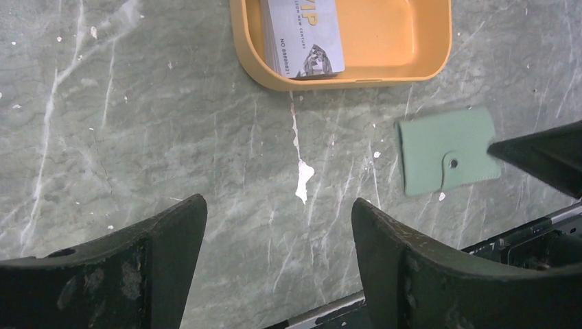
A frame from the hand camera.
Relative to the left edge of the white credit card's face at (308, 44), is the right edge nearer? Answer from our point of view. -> No.
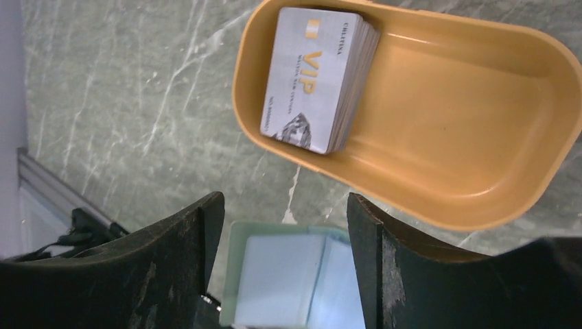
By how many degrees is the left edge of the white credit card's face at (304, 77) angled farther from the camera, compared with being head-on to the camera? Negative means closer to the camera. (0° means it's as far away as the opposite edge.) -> 26
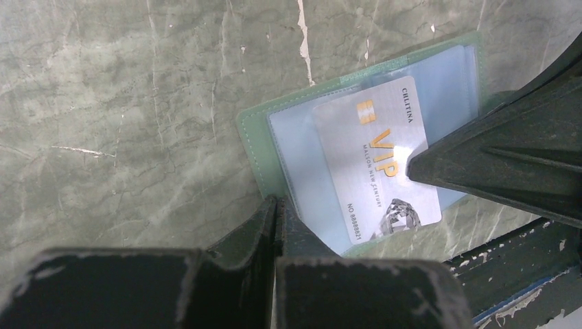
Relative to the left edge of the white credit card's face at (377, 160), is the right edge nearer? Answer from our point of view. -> No.
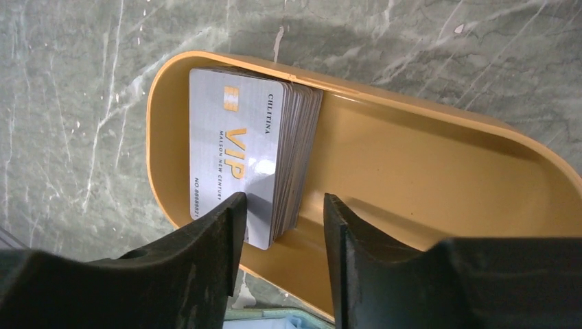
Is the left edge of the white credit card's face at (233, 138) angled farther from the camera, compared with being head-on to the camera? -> Yes.
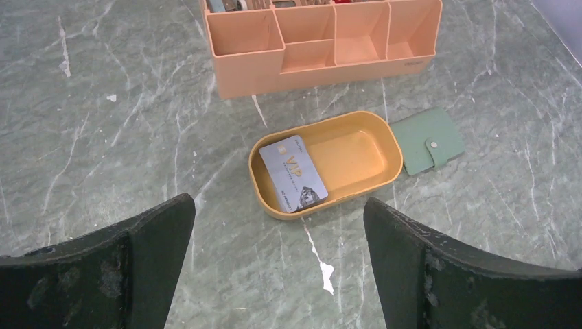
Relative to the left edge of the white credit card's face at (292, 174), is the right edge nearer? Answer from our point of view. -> No.
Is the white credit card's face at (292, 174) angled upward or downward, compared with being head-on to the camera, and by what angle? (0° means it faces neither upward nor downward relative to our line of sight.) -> Up by 18°.
